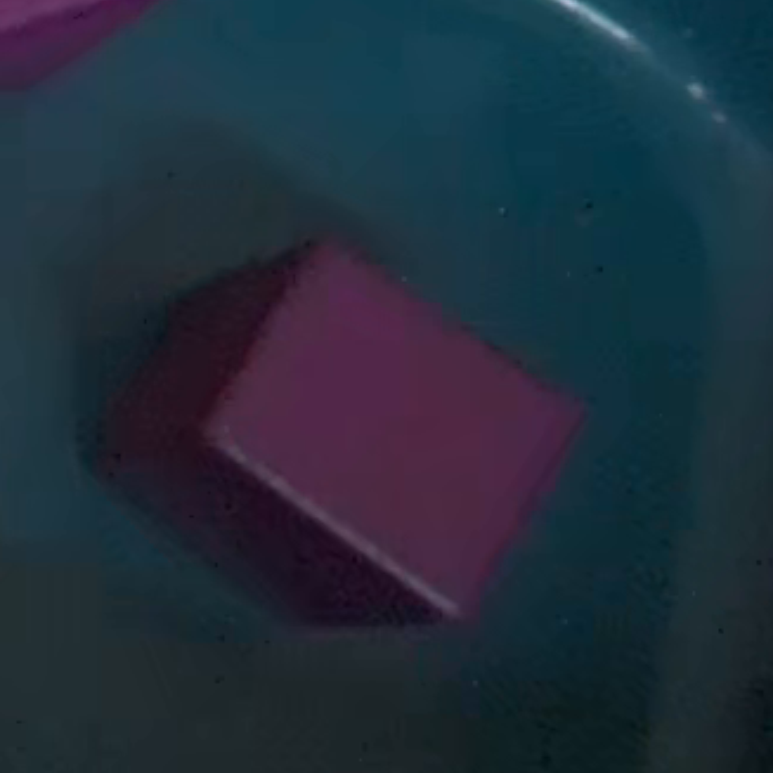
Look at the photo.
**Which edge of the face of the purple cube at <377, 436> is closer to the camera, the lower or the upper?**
The lower edge

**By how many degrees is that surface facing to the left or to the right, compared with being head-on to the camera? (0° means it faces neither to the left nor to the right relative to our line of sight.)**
31° to the right

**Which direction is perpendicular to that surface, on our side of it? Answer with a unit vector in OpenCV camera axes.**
x=0.51, y=-0.19, z=-0.84

